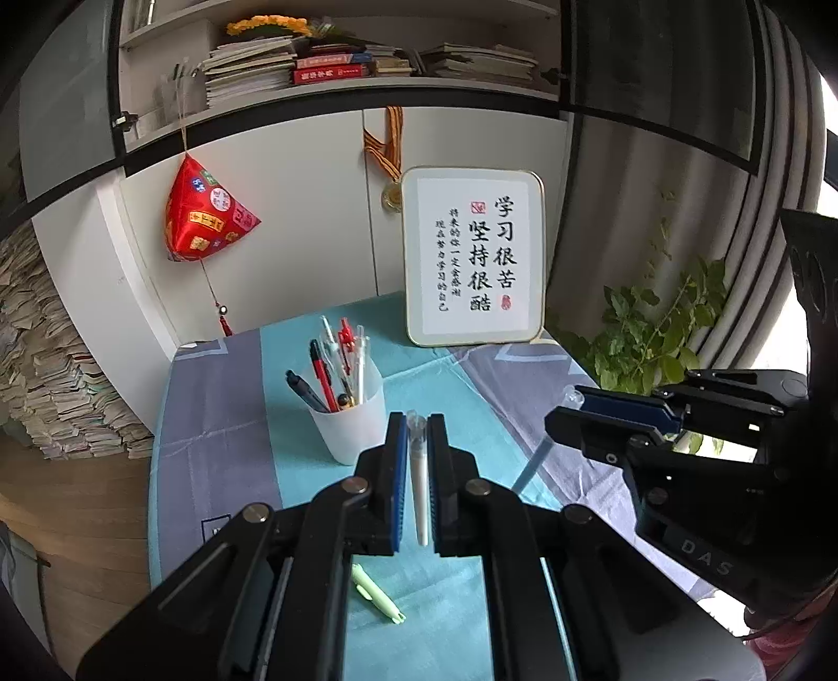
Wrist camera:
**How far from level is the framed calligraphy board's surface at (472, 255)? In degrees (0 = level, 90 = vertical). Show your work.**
Normal (right, down, forward): (0.04, 0.27, -0.96)
Up: (-0.01, -0.75, -0.66)
Result: 65°.

